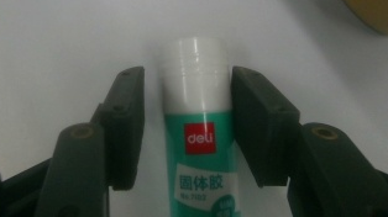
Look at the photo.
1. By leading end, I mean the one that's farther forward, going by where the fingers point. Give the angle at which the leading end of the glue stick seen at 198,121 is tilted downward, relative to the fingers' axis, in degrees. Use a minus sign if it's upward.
-64
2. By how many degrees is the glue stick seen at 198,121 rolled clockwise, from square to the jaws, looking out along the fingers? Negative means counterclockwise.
-3
